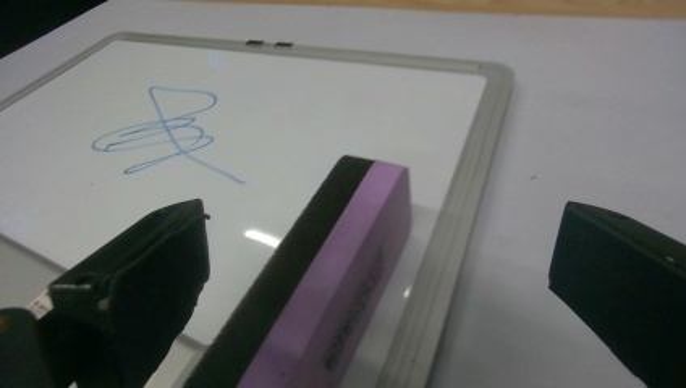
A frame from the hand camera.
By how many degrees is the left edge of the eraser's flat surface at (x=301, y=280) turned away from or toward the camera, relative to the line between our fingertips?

Away from the camera by 7 deg

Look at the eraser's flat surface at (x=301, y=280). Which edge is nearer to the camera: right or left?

The right edge

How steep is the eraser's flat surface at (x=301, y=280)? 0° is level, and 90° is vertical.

1 deg

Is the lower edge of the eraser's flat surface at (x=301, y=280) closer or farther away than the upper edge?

Closer

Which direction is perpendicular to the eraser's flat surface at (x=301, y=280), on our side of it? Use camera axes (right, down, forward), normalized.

x=-0.11, y=-0.63, z=-0.77

